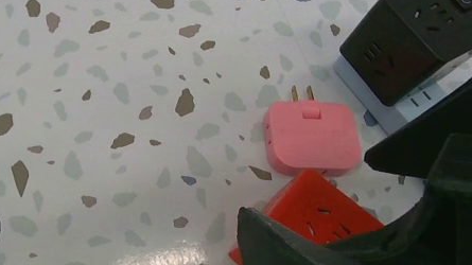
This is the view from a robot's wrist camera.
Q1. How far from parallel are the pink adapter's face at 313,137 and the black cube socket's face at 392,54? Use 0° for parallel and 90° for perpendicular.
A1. 89 degrees

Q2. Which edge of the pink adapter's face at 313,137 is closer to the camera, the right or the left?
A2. left

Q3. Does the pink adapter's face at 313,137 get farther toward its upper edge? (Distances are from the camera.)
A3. yes

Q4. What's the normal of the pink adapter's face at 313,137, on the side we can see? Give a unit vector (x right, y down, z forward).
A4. x=0.25, y=-0.43, z=-0.87

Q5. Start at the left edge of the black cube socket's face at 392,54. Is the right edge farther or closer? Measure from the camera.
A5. closer

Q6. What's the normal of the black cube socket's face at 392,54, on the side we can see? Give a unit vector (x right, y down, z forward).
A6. x=-0.80, y=0.43, z=-0.43

